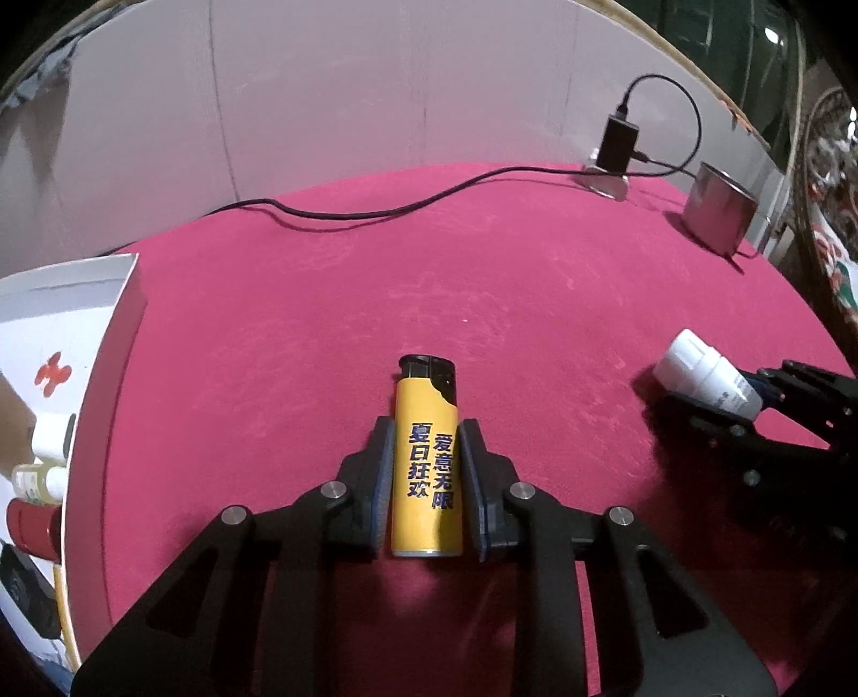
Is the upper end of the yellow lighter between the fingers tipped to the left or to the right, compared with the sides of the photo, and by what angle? 0 degrees
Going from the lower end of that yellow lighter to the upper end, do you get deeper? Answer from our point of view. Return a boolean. true
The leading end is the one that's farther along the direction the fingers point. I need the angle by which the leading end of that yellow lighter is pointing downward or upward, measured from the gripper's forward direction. upward by 39 degrees
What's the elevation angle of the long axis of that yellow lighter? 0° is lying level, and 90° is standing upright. 4 degrees
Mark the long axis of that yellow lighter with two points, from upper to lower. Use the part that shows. [425, 355] and [424, 557]
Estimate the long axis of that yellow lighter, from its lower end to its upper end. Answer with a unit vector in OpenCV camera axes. (0.00, -0.81, 0.58)
